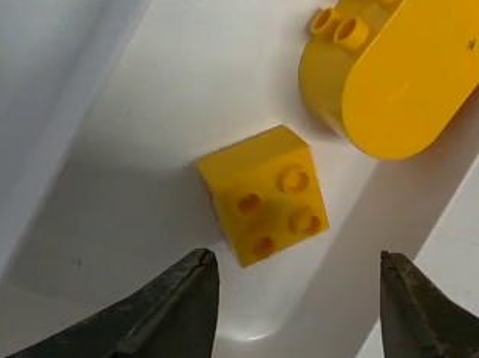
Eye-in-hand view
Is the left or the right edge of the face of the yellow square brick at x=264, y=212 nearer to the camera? the left edge
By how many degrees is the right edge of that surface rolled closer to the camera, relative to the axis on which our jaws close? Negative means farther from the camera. -26
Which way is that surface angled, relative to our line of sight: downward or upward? downward
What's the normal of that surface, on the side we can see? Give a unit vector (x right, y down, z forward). x=0.32, y=0.31, z=-0.90
